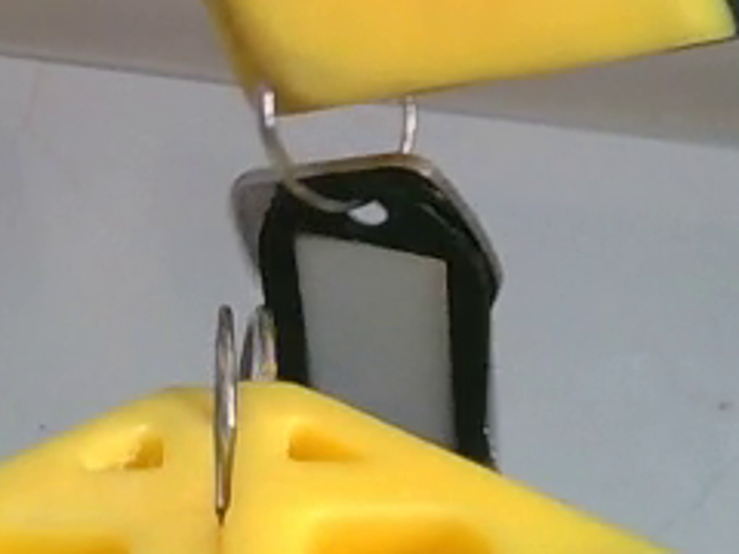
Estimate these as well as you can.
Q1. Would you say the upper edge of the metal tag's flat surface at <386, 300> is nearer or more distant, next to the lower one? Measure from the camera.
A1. Nearer.

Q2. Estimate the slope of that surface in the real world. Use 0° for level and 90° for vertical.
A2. 76 degrees.

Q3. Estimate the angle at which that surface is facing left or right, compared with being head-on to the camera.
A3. 10 degrees left.

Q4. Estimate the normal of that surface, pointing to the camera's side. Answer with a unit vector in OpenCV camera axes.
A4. x=-0.16, y=0.49, z=-0.86

